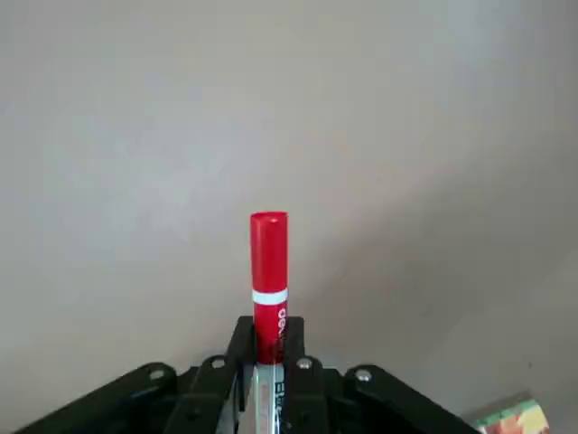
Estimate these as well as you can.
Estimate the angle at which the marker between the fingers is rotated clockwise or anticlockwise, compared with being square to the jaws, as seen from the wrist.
clockwise by 1°

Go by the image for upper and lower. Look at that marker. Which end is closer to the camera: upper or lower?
upper

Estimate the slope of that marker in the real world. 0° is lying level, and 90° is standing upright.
8°

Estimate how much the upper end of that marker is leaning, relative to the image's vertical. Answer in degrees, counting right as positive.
0

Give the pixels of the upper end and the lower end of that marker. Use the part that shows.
(269,212) and (269,433)

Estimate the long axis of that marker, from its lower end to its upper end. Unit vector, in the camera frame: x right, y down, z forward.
x=0.01, y=-0.98, z=-0.20

